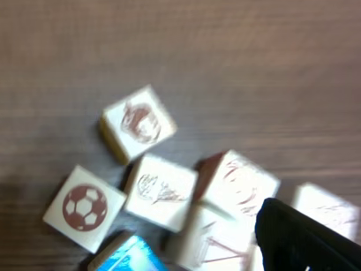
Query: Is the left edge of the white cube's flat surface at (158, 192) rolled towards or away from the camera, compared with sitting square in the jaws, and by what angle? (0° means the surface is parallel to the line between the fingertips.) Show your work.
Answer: Normal (right, down, forward): [0.30, -0.25, -0.92]
Line between the fingertips: [0.97, 0.00, 0.24]
Result: 4 degrees towards
